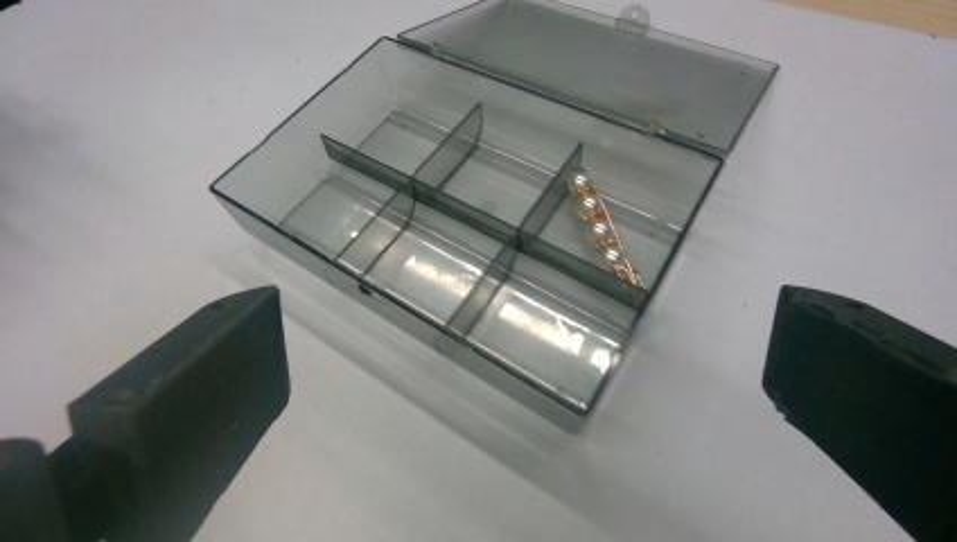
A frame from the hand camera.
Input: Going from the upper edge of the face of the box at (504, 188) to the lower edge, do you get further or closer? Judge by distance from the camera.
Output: closer
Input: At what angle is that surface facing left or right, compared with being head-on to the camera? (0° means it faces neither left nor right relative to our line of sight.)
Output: left by 4°
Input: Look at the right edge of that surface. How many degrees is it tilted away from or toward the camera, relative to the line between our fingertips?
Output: toward by 6°
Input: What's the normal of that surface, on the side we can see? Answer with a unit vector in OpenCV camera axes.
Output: (-0.09, -0.50, -0.86)
